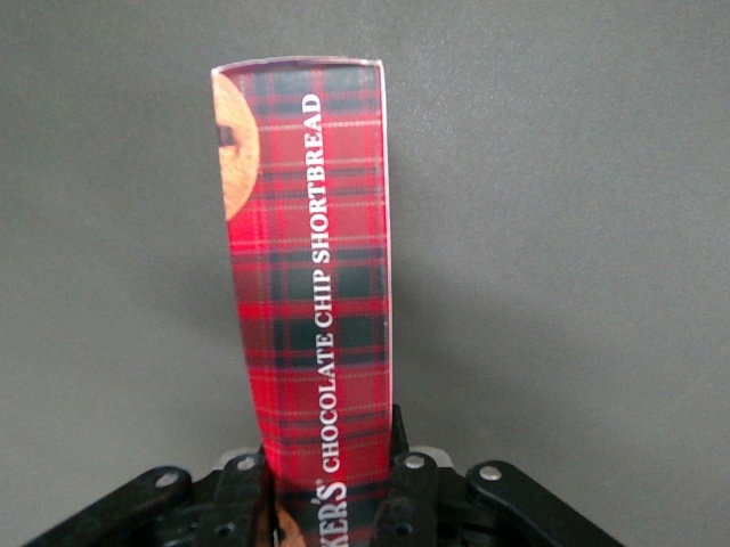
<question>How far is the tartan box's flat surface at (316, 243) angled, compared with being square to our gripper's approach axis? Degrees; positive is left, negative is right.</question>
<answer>-3</answer>
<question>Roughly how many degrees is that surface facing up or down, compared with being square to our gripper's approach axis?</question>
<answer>4 deg down.</answer>
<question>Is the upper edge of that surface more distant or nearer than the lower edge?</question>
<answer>Nearer.</answer>
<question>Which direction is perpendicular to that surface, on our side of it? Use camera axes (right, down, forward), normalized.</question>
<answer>x=0.05, y=0.22, z=-0.97</answer>
